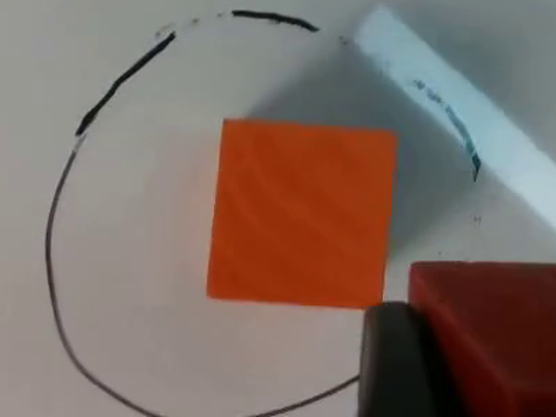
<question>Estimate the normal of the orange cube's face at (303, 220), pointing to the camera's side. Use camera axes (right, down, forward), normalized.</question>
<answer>[0.04, 0.01, -1.00]</answer>
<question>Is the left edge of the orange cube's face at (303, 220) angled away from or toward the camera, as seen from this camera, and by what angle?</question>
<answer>4 deg toward</answer>
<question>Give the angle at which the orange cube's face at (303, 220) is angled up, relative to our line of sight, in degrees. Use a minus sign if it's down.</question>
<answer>-1</answer>
